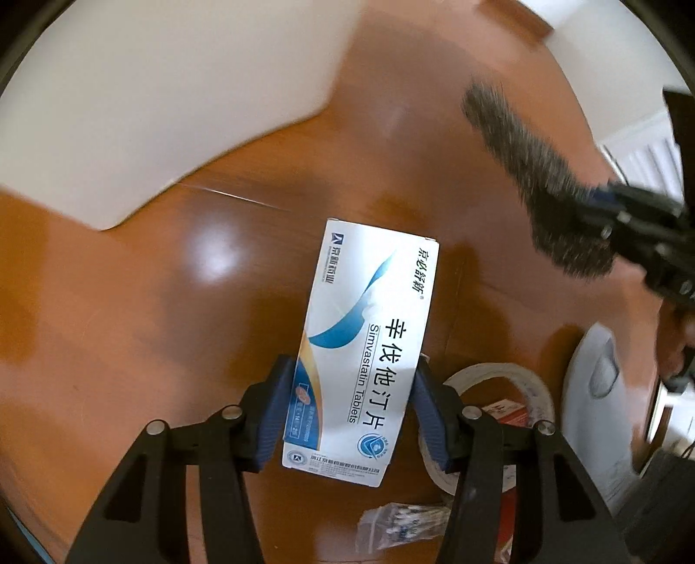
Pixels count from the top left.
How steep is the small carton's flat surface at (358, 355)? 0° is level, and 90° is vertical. 21 deg
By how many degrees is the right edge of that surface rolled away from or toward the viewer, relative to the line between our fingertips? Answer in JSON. {"direction": "toward", "degrees": 6}
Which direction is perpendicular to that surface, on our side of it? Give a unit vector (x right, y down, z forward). x=-0.09, y=-0.10, z=-0.99
